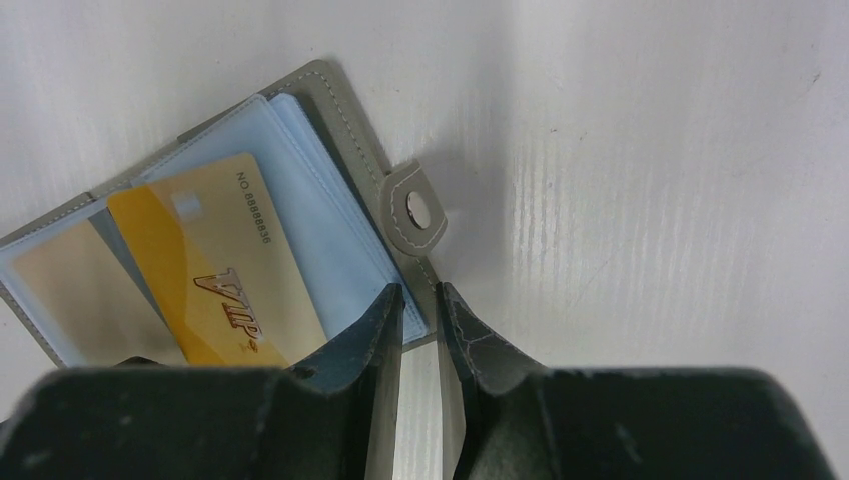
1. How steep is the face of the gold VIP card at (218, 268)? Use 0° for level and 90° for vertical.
2°
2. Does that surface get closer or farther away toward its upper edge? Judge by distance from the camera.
closer
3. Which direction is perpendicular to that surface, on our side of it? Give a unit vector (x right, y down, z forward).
(-0.05, 0.29, -0.96)
